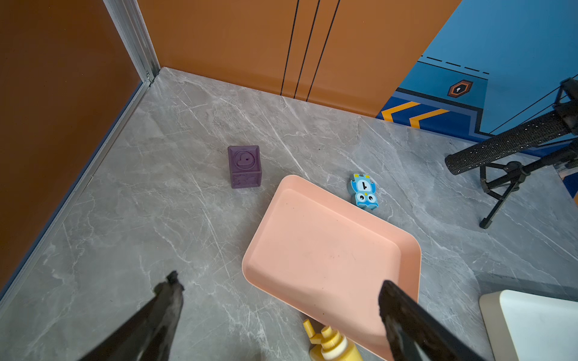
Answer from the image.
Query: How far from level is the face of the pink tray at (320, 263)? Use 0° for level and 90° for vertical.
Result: 1 degree
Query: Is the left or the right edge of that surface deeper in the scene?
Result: right
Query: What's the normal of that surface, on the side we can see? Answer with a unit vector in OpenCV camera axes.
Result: x=0.19, y=-0.45, z=-0.87
